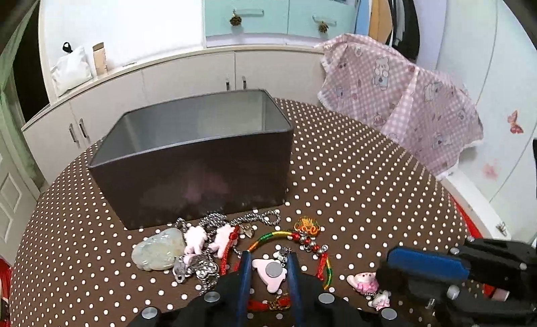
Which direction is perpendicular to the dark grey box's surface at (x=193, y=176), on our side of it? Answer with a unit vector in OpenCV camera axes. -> (0.24, 0.58, -0.77)
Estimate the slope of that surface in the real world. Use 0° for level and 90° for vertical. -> 89 degrees.
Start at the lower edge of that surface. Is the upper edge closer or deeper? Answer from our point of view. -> Closer.
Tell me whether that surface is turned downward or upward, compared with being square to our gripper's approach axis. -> Downward.
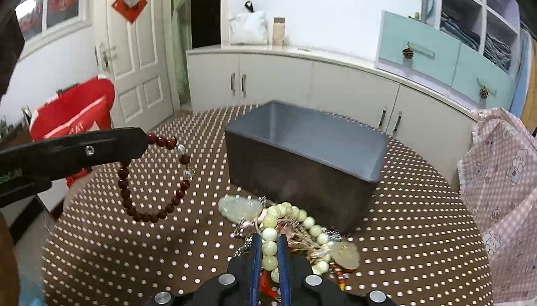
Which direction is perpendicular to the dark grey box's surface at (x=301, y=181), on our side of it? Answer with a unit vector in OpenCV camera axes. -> (-0.52, 0.45, -0.72)
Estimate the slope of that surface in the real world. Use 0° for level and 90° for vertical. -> 89 degrees.
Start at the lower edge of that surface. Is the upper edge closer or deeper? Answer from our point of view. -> Closer.
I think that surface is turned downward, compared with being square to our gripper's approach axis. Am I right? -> Yes.
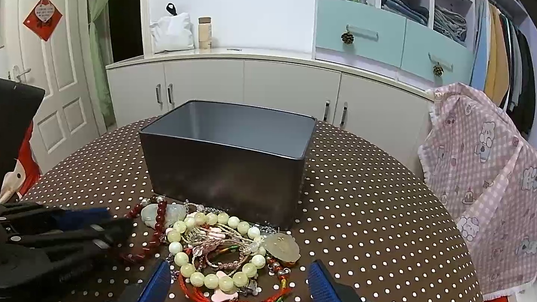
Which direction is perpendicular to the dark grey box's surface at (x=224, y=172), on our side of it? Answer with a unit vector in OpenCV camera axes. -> (-0.27, 0.44, -0.86)
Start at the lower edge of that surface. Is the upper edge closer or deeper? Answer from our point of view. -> Closer.
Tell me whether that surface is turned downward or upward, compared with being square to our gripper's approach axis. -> Downward.
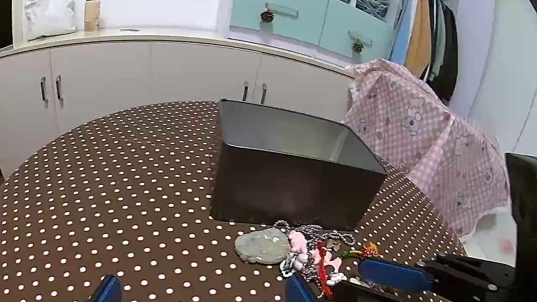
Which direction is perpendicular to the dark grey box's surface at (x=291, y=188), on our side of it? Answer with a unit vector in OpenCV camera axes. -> (0.18, 0.50, -0.85)
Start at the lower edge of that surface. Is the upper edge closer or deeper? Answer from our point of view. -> Closer.
